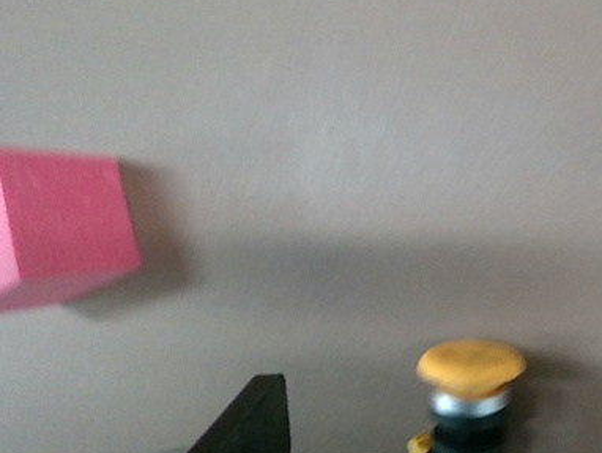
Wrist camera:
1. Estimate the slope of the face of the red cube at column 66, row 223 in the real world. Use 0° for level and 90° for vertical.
84 degrees
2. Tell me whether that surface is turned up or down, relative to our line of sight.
Up
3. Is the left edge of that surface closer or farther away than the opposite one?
Closer
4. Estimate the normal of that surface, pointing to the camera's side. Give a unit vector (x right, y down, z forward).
(0.84, -0.31, -0.45)
